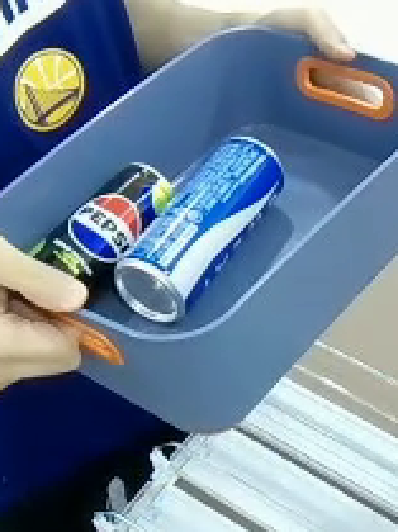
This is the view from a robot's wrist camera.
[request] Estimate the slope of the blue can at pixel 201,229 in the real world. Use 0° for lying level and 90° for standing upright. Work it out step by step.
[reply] Ends: lower 136,312; upper 268,147
Axis, upper to lower (right, down, forward): [-0.54, 0.71, -0.46]
Up: [-0.13, -0.69, -0.71]
Result: 5°
